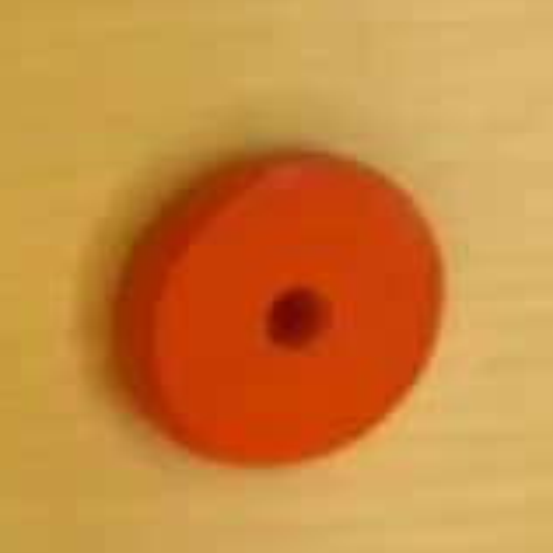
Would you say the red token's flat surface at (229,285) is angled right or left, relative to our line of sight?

right

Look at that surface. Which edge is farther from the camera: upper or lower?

lower

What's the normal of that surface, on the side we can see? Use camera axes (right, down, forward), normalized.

[0.39, 0.18, -0.90]

